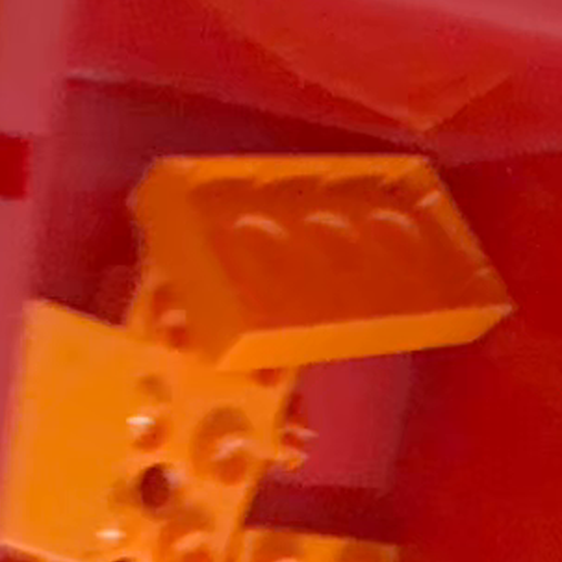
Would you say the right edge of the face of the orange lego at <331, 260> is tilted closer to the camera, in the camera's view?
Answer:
No.
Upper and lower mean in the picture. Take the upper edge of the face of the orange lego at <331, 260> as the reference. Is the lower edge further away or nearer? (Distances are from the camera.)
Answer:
Nearer.
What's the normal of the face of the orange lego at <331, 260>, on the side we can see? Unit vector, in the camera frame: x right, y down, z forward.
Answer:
(0.59, -0.54, -0.60)
